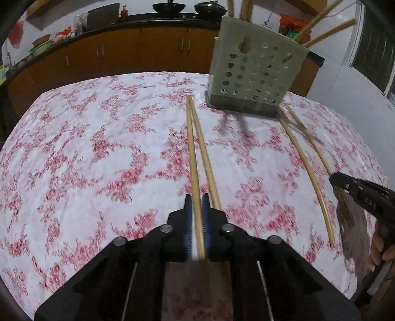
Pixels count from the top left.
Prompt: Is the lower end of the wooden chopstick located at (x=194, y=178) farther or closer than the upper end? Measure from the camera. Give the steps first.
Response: Ends: lower (x=202, y=260); upper (x=186, y=95)
Axis, upper to lower (right, down, forward): (0.09, 0.79, -0.60)
Result: Closer

